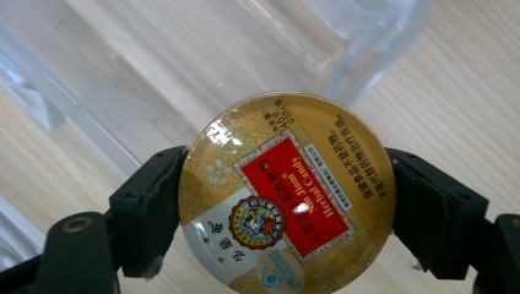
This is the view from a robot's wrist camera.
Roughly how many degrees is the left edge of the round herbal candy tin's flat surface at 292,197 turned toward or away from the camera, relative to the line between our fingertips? 0 deg
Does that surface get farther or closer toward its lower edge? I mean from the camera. Farther
